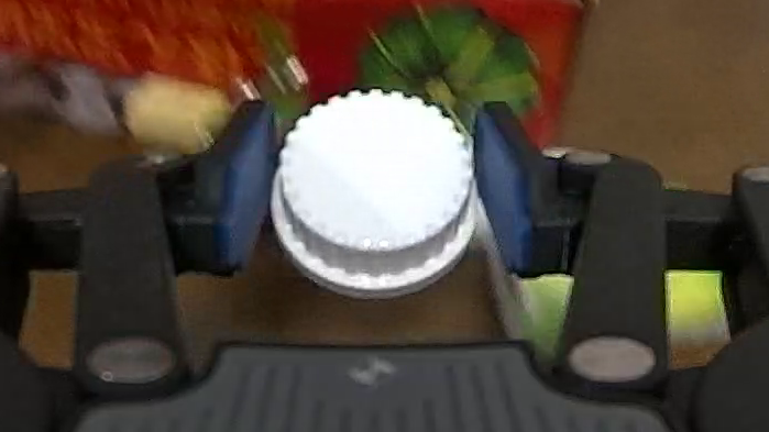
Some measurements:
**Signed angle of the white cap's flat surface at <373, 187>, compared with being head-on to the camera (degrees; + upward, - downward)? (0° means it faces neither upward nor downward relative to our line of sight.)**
31

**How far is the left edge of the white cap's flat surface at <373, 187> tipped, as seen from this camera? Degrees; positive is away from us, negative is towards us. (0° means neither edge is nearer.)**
2

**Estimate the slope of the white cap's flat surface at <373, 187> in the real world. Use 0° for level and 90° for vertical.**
16°

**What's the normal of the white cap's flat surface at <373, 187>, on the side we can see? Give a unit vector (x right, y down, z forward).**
[-0.02, -0.48, -0.88]

